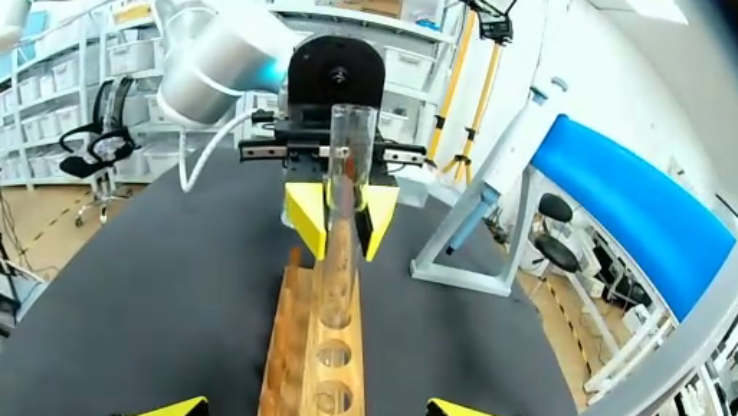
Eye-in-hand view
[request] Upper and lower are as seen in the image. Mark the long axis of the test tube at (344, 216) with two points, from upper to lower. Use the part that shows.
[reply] (352, 104) and (334, 328)
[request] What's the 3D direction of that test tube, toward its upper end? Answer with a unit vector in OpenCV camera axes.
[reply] [0.11, -0.92, -0.37]
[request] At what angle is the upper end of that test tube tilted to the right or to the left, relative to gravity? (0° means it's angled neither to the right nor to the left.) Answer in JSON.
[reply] {"direction": "left", "degrees": 7}
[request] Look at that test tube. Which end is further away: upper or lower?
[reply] lower
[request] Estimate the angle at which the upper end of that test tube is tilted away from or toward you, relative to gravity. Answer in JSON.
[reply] {"direction": "away", "degrees": 4}
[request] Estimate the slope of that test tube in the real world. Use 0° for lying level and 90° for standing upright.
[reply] 82°
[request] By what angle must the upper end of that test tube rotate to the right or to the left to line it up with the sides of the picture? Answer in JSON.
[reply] {"turn": "left", "degrees": 4}
